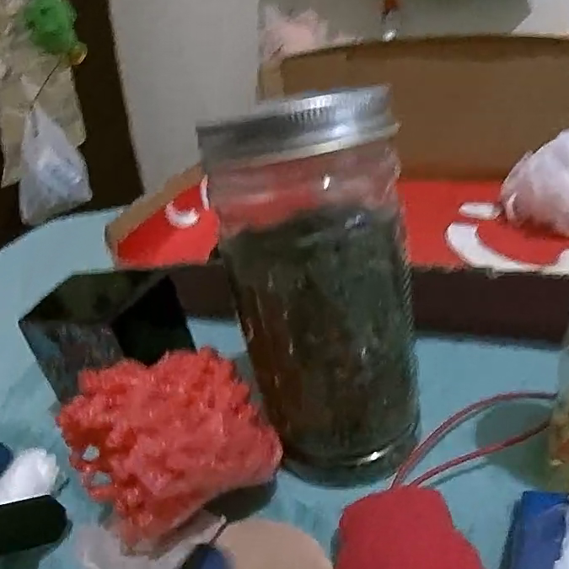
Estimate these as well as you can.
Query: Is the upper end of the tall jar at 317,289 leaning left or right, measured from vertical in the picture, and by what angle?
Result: left by 12°
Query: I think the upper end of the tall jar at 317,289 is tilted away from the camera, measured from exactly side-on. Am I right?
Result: no
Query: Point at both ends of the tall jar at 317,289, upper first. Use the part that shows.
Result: 281,99 and 361,480
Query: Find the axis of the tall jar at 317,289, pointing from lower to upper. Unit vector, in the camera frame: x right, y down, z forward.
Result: [-0.22, -0.89, -0.40]
